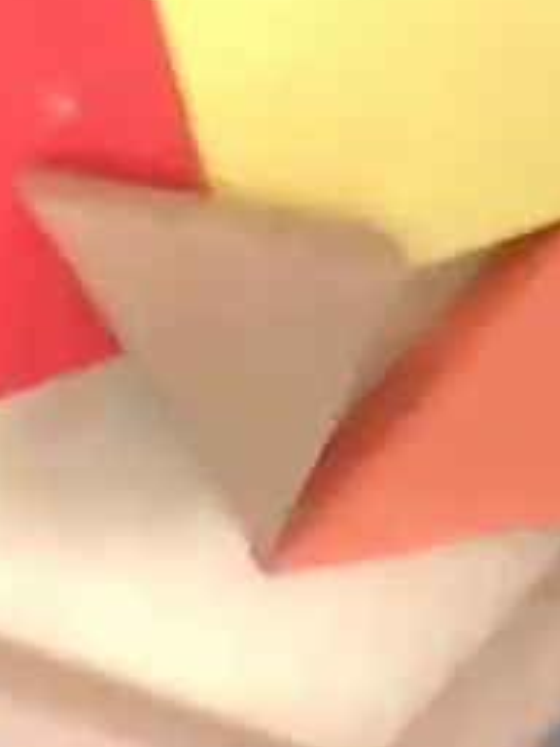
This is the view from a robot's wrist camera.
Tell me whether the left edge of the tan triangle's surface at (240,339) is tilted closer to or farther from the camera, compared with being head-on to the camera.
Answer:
Closer.
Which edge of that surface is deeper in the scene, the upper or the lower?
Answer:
Lower.
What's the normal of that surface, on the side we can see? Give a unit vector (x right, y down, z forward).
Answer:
(0.14, 0.53, -0.83)
